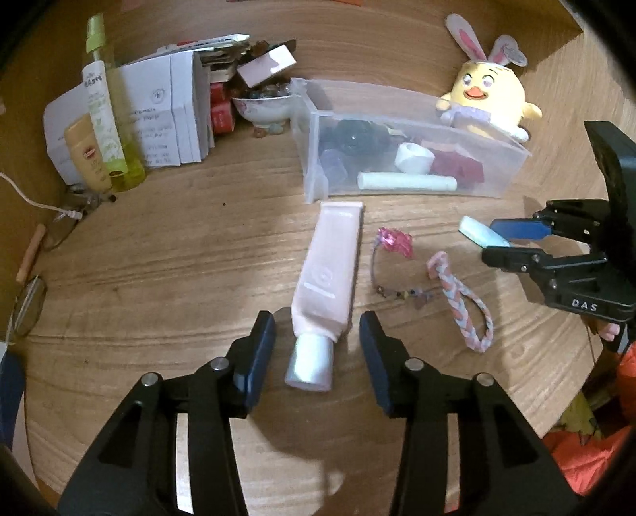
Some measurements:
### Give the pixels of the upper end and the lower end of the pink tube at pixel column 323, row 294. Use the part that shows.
column 341, row 198 and column 304, row 390

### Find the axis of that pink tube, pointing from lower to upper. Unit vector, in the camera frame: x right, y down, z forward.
[0.16, -0.70, 0.70]

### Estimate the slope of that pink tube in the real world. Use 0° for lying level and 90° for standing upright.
5°

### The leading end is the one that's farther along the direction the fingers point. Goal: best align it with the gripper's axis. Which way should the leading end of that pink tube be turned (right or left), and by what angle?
Turn it left by 11°

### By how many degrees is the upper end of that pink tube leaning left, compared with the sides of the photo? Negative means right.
-11

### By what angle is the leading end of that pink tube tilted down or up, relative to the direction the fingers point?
Up by 29°

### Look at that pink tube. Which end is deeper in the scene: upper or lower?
Upper

